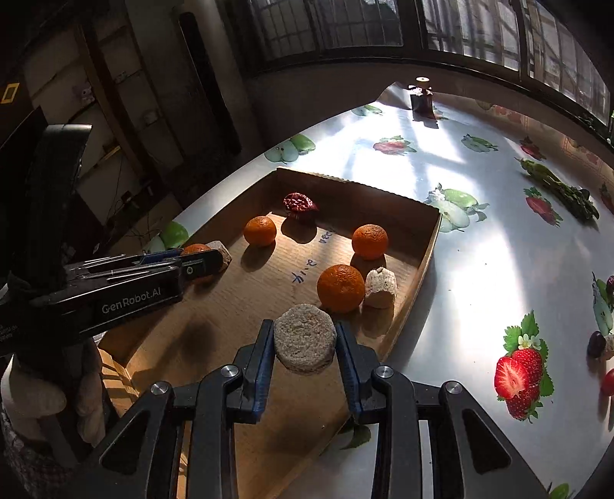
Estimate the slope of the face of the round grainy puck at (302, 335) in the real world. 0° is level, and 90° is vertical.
8 deg

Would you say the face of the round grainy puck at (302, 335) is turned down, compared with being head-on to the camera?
no

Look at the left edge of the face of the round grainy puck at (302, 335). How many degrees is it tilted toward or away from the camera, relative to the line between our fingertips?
6 deg away

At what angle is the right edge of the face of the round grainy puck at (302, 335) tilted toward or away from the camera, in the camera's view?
6 deg toward

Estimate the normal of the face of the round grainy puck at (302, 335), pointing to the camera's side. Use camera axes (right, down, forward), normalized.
(-0.09, -0.57, -0.81)

